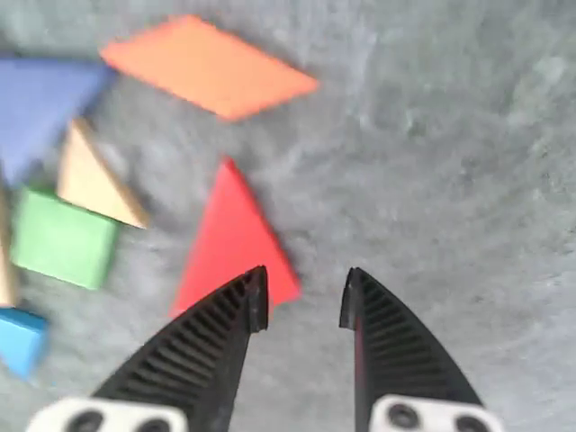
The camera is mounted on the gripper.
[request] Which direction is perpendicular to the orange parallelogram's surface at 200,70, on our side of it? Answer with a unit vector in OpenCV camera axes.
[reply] (0.00, 0.39, -0.92)
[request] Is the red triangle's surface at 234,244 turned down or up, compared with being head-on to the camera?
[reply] Down
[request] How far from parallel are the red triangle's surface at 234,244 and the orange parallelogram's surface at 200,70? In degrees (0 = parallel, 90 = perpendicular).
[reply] 2°
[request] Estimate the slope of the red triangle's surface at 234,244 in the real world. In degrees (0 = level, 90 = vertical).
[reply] 2°
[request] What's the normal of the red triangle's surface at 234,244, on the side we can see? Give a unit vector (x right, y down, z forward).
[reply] (-0.05, 0.40, -0.92)
